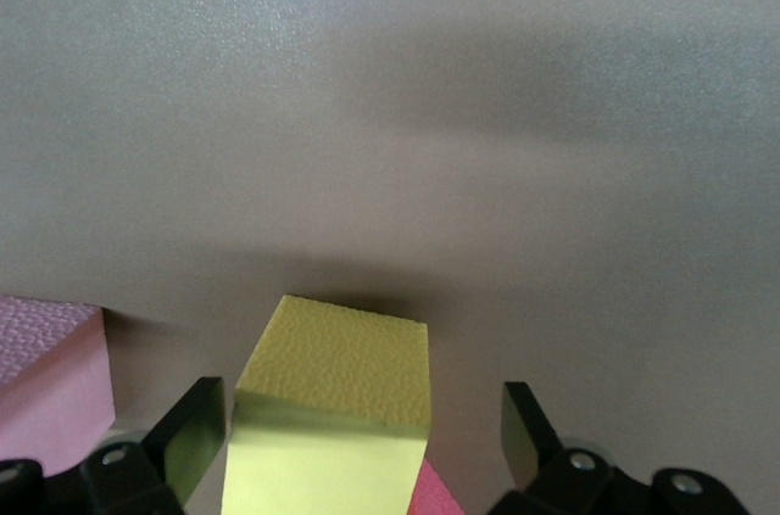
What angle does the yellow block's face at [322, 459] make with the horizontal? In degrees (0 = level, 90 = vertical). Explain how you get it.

Normal (right, down, forward): x=-0.06, y=0.39, z=-0.92
Up: x=-0.06, y=0.41, z=-0.91
Result: 1 degree

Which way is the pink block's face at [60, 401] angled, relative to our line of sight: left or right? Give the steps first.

Normal (right, down, forward): x=0.99, y=0.13, z=-0.01
Result: right

